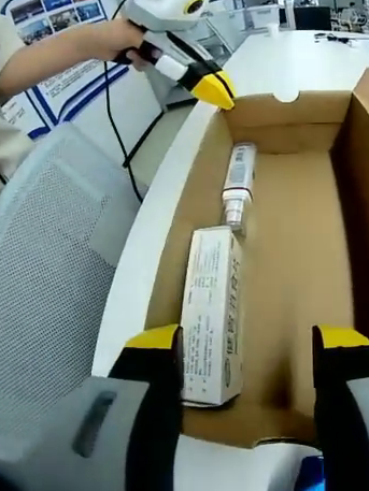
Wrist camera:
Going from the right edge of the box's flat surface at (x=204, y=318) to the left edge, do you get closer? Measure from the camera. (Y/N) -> N
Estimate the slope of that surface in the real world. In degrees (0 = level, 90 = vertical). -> 4 degrees.
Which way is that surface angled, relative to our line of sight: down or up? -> Up.
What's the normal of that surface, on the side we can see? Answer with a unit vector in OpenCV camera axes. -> [-0.34, -0.49, -0.80]
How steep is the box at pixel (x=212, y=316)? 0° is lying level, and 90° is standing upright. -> 4 degrees.
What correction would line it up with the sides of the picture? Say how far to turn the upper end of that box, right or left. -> 0 degrees.
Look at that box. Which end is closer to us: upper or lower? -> Lower.
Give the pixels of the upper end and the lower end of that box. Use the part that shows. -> (x=214, y=226) and (x=213, y=405)
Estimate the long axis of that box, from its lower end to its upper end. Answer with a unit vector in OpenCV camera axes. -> [0.10, -0.90, 0.43]
